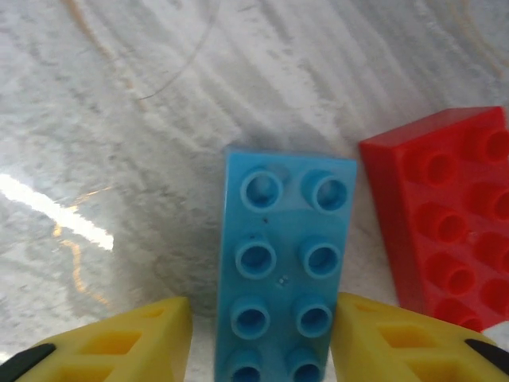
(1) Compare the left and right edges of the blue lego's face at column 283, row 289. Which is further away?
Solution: right
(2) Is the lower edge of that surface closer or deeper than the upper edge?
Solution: deeper
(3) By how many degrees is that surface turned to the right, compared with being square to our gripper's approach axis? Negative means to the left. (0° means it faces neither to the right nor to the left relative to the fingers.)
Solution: 7
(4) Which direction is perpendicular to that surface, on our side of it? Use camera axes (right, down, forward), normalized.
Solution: x=0.11, y=0.22, z=-0.97
